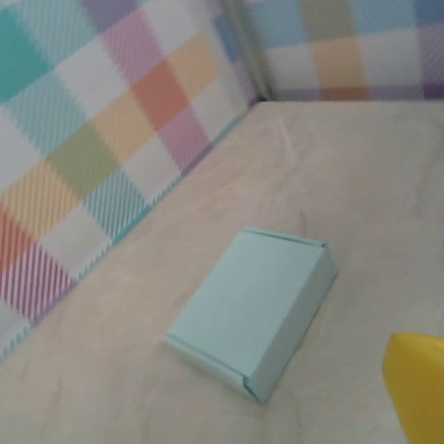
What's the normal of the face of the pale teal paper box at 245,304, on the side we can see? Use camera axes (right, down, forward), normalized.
[-0.39, -0.69, -0.62]
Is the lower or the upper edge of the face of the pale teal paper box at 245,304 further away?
Upper
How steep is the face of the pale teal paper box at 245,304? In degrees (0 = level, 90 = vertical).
0°
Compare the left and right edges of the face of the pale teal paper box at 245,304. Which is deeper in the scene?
Left
